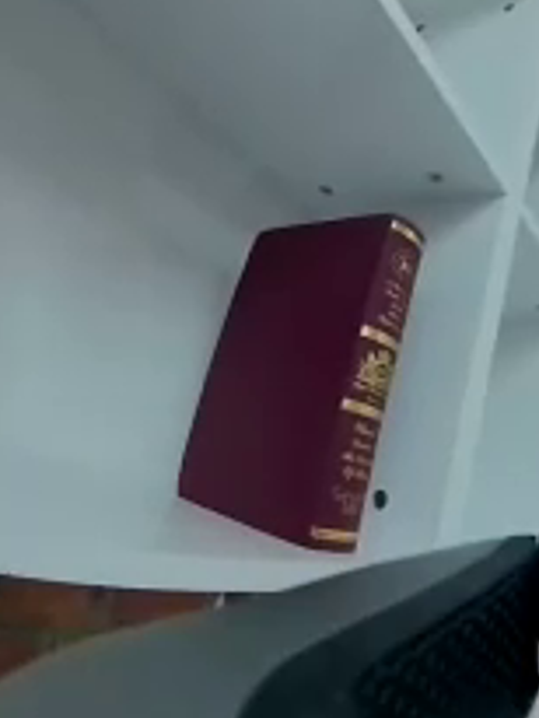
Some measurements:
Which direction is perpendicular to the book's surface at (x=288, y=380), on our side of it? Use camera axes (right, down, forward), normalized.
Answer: [-0.75, -0.31, -0.58]
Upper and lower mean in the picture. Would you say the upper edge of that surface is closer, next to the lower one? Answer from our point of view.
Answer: no
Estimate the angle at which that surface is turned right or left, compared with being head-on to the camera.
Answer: left by 50 deg
